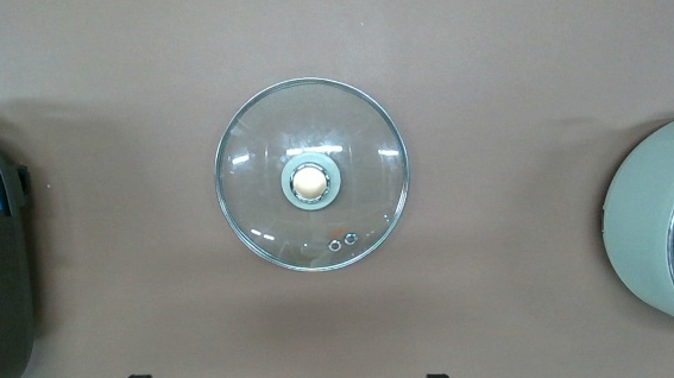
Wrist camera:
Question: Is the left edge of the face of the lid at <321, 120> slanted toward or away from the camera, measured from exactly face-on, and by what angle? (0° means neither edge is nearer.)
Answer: 2 degrees away from the camera

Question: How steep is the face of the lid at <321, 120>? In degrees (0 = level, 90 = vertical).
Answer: 0 degrees

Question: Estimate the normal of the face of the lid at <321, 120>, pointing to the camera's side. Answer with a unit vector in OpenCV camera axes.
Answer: (0.00, 0.11, -0.99)

